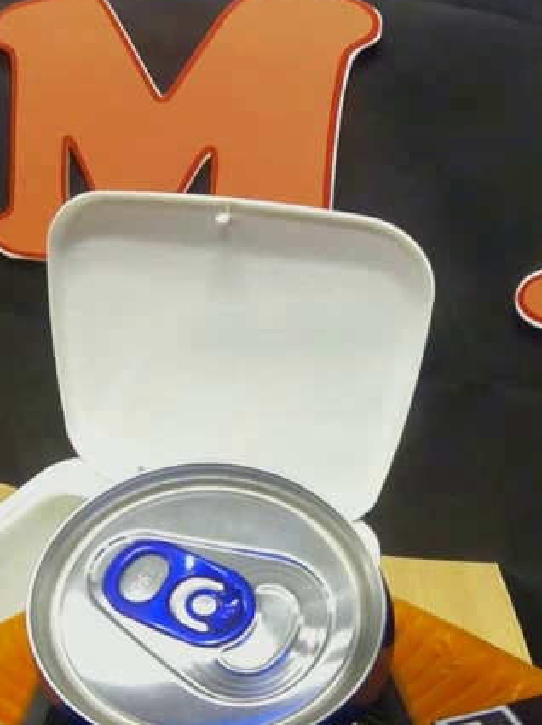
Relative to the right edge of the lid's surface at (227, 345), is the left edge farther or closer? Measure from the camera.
Farther
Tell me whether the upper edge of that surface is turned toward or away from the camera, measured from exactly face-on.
Toward
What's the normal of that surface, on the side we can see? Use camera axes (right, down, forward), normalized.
(-0.21, 0.41, -0.89)
